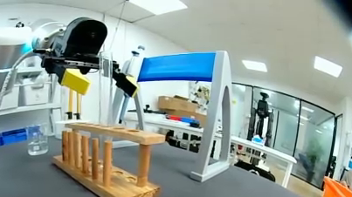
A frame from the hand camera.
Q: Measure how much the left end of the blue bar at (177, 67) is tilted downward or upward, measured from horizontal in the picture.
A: 3 degrees down
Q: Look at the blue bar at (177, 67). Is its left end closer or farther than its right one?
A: Farther
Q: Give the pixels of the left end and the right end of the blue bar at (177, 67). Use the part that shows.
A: (136, 72) and (217, 67)
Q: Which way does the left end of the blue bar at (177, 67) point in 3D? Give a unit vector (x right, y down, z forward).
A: (-0.83, -0.01, 0.56)
